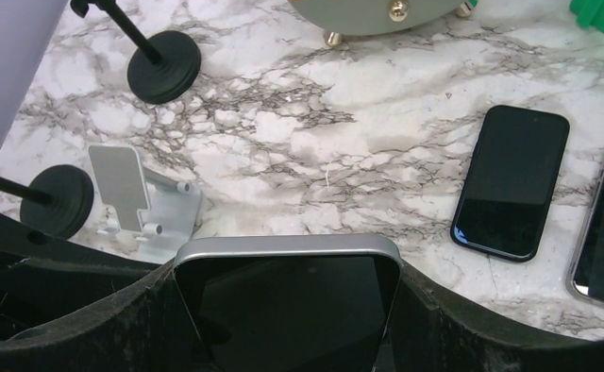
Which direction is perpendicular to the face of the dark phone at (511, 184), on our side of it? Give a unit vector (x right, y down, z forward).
[-0.29, -0.33, -0.90]
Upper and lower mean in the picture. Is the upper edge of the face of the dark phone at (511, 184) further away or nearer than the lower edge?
Further away.
